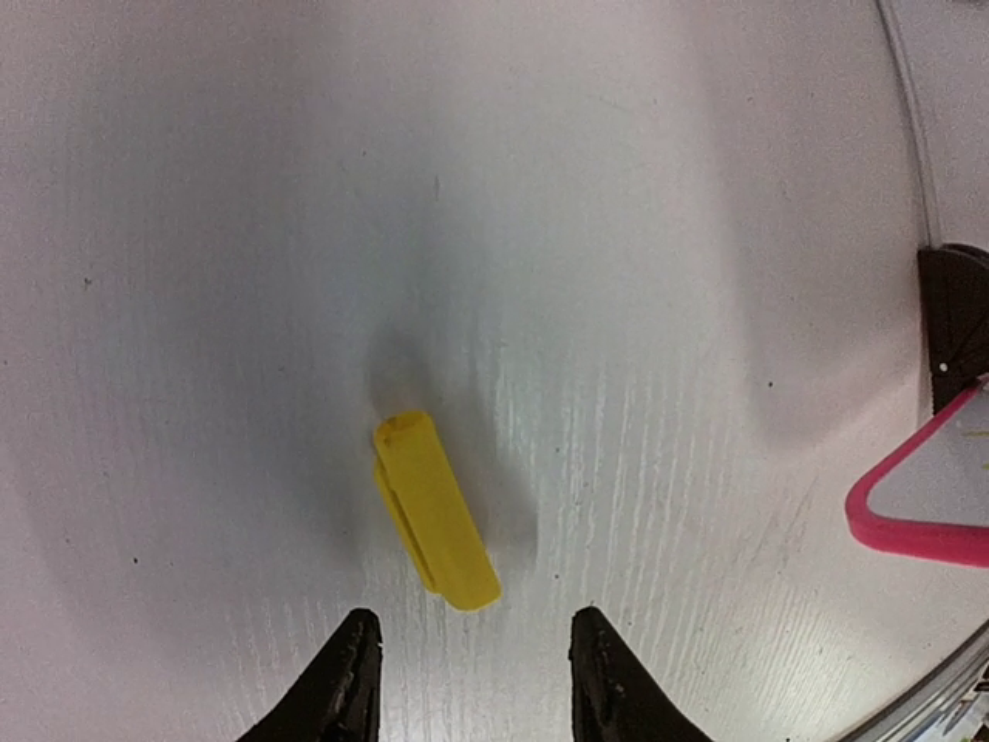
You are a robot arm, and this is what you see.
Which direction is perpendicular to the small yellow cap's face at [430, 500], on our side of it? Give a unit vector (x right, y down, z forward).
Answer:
[0.24, 0.20, -0.95]
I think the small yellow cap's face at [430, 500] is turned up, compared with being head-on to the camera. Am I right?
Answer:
No.
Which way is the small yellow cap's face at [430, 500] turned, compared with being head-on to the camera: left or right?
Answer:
Right.
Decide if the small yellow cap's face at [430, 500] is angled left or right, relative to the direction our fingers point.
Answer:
Right.
